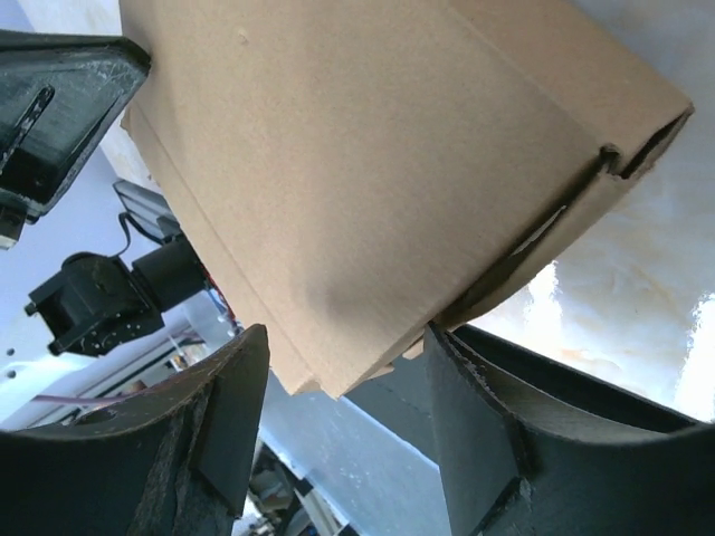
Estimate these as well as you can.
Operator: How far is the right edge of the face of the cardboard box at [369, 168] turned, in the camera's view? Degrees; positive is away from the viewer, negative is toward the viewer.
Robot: -43
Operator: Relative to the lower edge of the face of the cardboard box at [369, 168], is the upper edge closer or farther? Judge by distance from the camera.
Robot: closer
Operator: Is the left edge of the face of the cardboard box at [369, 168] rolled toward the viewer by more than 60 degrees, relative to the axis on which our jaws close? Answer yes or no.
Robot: no
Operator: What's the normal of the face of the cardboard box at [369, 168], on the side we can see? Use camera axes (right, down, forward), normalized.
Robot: x=-0.68, y=0.35, z=-0.64
